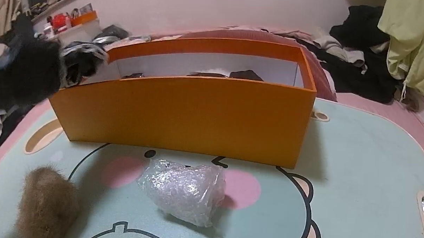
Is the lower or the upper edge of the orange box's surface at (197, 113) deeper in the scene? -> lower
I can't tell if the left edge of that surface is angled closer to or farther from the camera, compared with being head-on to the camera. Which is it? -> farther
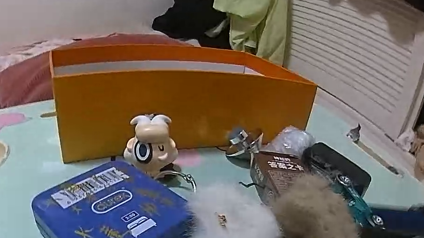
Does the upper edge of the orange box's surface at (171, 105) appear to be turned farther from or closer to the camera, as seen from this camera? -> closer
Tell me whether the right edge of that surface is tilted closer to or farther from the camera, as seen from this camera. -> farther
